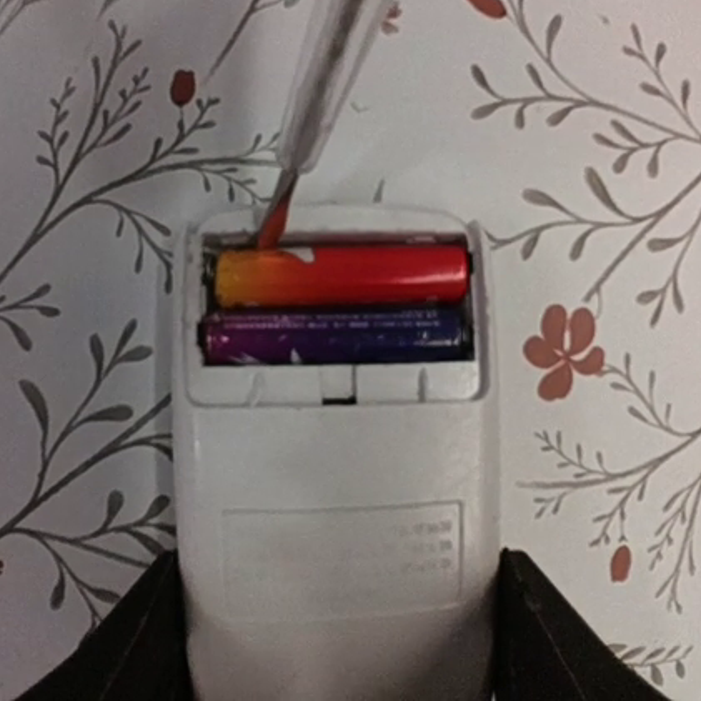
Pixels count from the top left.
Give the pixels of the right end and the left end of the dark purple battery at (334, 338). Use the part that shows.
(466, 334) and (202, 340)
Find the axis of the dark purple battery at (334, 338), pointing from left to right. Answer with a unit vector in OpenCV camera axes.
x=1.00, y=-0.03, z=0.09
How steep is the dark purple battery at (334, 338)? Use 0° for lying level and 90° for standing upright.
1 deg
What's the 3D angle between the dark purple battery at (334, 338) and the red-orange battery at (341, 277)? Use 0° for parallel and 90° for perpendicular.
1 deg
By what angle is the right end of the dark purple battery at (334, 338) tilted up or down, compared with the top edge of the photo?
up by 1 deg
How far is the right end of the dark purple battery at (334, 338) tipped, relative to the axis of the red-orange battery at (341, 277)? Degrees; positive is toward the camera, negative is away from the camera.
0
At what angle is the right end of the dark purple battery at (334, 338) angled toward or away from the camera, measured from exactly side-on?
away by 4 deg
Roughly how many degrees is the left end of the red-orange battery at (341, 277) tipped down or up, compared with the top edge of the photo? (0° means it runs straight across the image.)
down by 2 deg
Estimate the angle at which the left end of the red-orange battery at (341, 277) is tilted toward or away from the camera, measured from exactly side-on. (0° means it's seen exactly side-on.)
toward by 5 deg
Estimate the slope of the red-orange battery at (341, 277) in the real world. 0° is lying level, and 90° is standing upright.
1 deg
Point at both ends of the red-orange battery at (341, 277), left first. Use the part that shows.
(214, 282) and (469, 273)
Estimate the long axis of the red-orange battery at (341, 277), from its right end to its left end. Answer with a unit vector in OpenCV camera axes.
x=-0.99, y=0.05, z=-0.09
